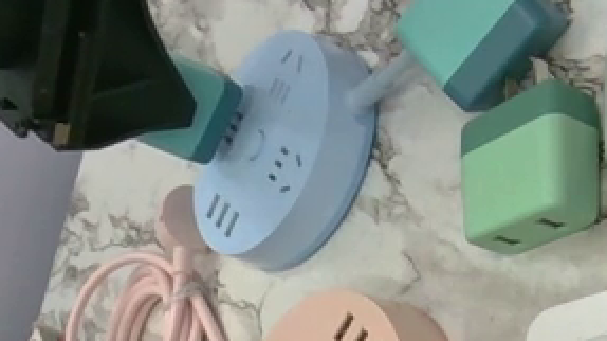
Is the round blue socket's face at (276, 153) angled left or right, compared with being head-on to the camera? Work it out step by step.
Normal (right, down, forward): [-0.78, -0.30, -0.54]
Result: Left.
